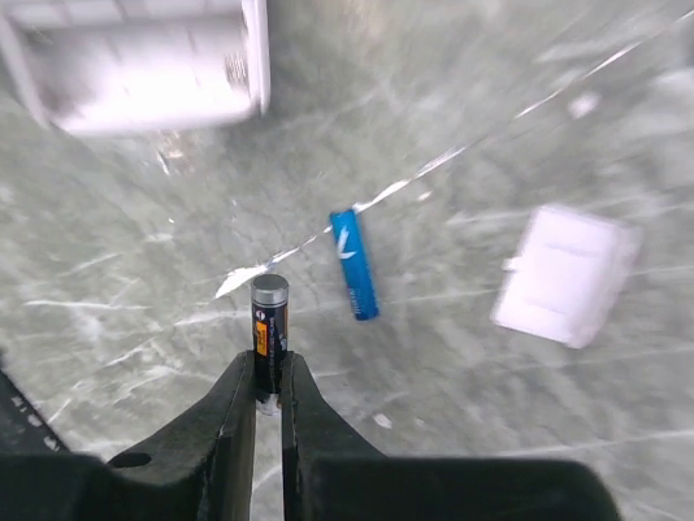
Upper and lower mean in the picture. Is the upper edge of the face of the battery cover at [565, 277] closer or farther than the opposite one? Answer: Closer
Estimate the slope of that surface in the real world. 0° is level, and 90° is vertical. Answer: 0°
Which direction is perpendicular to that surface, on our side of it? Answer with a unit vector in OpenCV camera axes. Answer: [0.04, 0.24, -0.97]
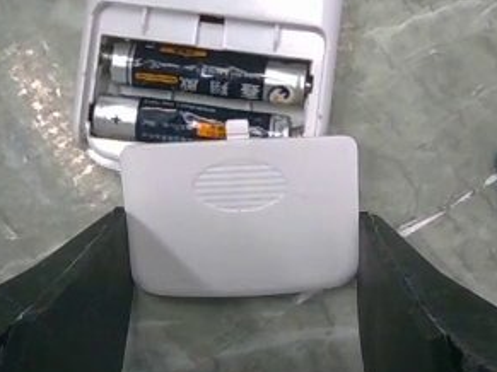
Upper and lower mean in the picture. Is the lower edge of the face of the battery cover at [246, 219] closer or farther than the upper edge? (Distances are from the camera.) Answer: Farther
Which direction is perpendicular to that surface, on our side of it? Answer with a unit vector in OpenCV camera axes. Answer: [-0.02, 0.24, -0.97]
